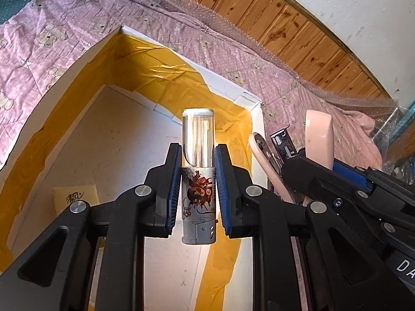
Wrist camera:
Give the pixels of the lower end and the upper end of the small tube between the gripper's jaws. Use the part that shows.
(199,244) and (198,108)
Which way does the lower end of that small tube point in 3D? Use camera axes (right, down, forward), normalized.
(0.02, 1.00, -0.03)
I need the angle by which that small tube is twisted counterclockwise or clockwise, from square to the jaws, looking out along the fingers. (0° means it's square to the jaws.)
1 deg counterclockwise
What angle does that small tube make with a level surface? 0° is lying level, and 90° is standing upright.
23 deg
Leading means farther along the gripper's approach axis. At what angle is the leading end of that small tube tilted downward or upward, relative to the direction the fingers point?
57 deg upward
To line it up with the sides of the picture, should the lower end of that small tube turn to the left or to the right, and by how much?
turn it 1 deg to the left
